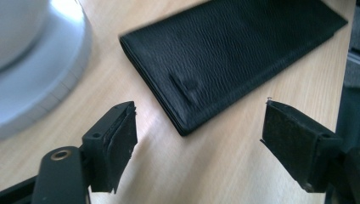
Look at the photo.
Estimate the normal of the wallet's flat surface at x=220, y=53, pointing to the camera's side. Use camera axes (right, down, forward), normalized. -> (0.10, -0.38, -0.92)
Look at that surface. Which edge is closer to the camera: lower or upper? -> Lower
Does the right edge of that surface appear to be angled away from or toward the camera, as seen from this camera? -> Away
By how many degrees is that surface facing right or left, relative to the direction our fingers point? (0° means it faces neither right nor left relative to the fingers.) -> 7° right
